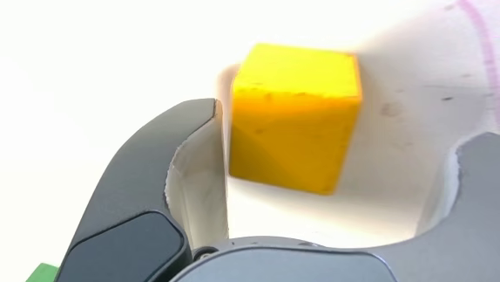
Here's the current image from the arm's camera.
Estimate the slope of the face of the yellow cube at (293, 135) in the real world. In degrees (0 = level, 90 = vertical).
1°
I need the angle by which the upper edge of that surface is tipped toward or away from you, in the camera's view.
32° toward me
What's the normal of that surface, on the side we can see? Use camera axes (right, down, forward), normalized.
x=-0.18, y=0.55, z=-0.82
